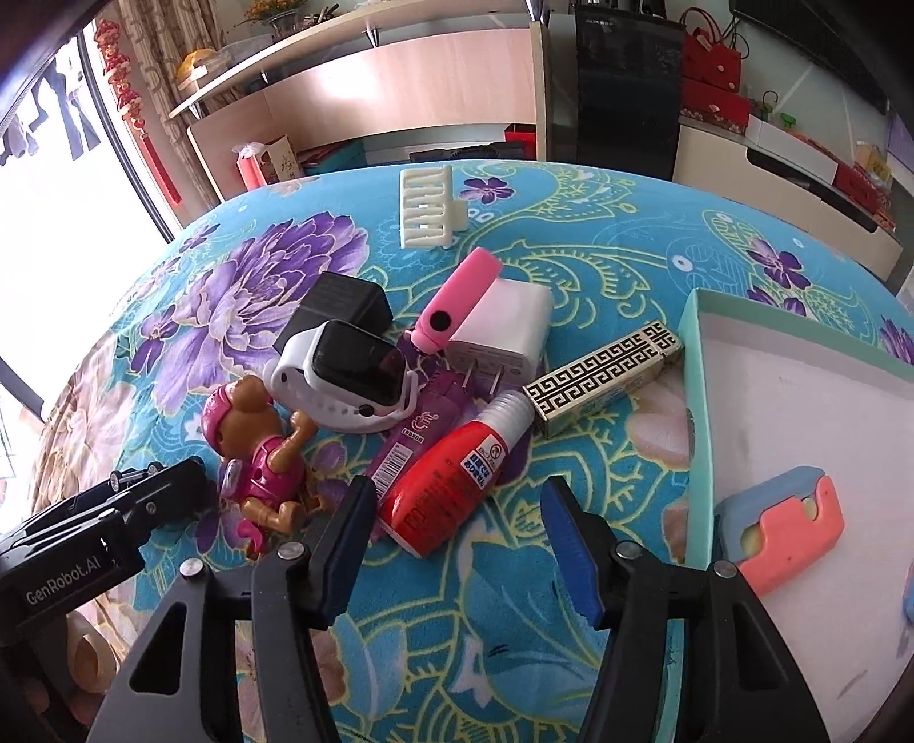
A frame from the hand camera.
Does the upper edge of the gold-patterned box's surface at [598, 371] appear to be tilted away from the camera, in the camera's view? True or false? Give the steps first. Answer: Normal (right, down, forward): (-0.15, -0.60, -0.79)
Result: True
